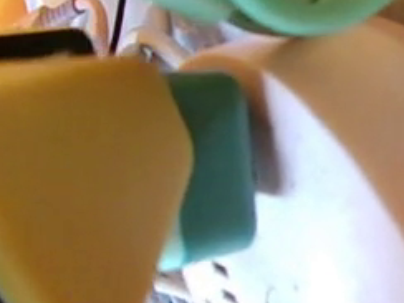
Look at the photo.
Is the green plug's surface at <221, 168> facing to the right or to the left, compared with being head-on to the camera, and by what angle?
Right by 37°
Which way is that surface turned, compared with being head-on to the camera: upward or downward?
Down
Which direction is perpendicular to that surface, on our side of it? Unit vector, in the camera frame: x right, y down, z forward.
(0.55, 0.28, -0.78)
